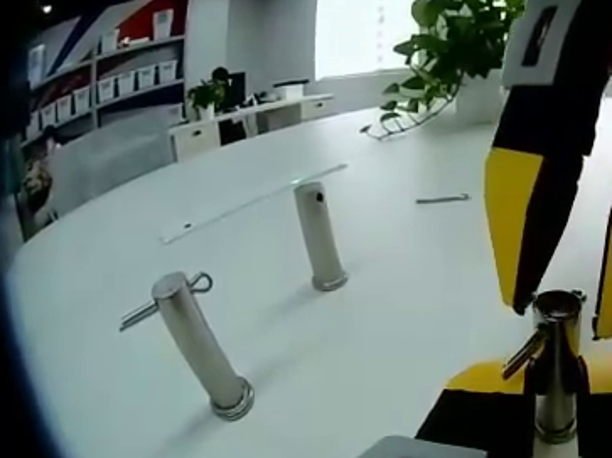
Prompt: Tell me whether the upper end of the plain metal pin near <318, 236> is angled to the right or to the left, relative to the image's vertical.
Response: left

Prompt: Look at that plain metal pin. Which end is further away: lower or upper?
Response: lower

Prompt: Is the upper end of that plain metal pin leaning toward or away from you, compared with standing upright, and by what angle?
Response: 0 degrees

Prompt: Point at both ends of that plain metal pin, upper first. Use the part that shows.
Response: <306, 181> and <332, 289>

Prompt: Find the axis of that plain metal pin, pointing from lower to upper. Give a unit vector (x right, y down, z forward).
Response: x=-0.23, y=-0.90, z=-0.37

